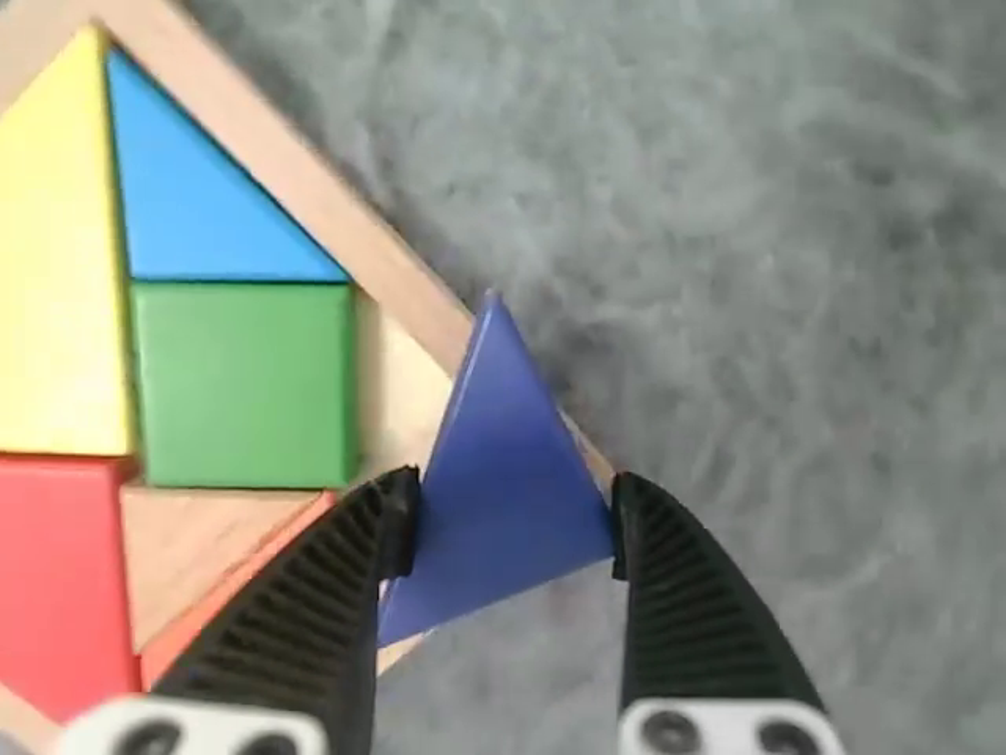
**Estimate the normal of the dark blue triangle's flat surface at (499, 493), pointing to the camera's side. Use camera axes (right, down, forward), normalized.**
[0.06, 0.32, -0.95]

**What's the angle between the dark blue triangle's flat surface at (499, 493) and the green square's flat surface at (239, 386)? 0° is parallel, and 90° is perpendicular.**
8°

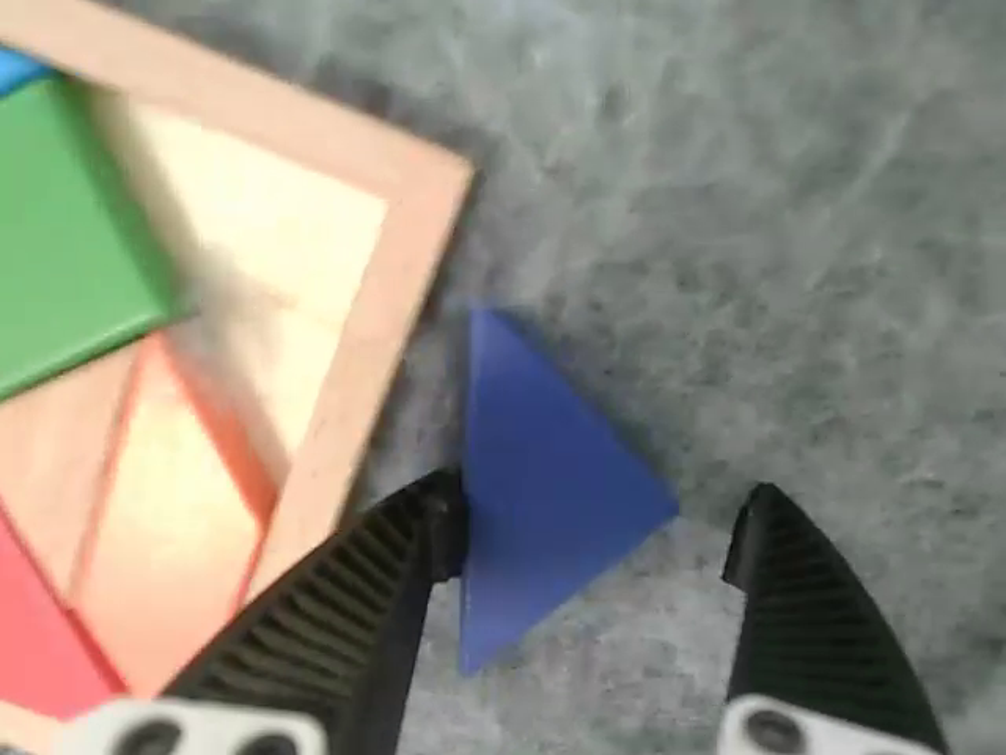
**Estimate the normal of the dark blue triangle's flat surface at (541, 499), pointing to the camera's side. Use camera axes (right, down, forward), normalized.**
[-0.04, 0.22, -0.97]

